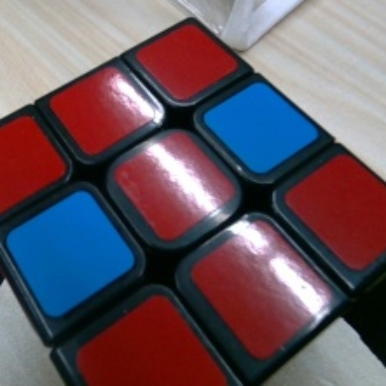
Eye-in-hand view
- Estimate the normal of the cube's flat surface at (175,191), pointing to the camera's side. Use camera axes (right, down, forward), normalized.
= (0.15, -0.38, -0.91)
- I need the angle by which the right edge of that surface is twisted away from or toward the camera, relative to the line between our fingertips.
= 2 degrees toward
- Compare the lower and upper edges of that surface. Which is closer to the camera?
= Lower
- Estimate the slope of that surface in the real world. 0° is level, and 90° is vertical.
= 2 degrees
